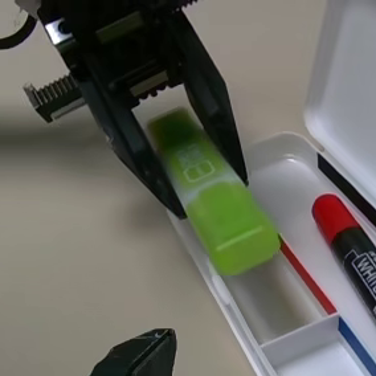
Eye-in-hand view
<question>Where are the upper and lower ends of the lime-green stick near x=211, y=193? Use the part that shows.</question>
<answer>x=163, y=114 and x=255, y=267</answer>
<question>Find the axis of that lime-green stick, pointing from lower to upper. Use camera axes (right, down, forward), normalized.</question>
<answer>(-0.32, -0.56, 0.76)</answer>
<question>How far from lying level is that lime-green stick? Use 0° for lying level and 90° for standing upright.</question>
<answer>4°</answer>
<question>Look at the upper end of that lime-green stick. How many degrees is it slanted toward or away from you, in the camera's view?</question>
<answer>away by 50°</answer>
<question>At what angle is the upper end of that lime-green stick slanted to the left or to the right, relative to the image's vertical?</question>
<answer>left by 31°</answer>
